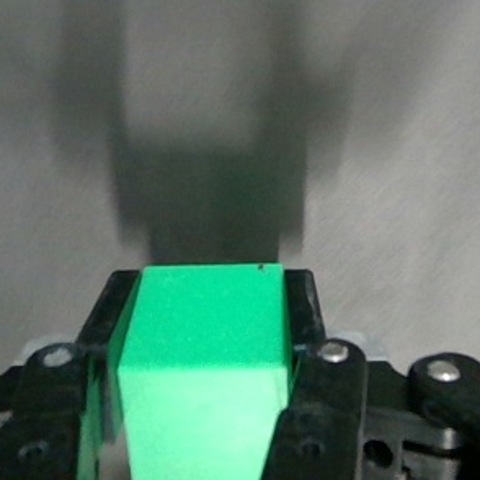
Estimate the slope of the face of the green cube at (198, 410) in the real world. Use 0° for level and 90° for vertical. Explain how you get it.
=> Normal (right, down, forward): (0.00, 0.49, -0.87)
Up: (-0.08, 0.55, -0.83)
Result: 6 deg
